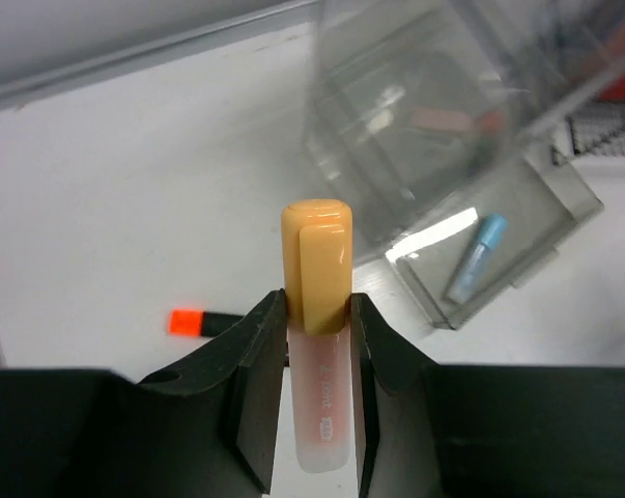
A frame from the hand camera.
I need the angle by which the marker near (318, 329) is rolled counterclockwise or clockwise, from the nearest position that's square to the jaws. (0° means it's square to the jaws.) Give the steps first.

Ends: upper (314, 199); lower (323, 472)
Axis, lower to upper (right, down, forward): x=-0.03, y=-0.93, z=-0.37
Fingers: x=0.03, y=-0.77, z=0.64
Result: 0 degrees

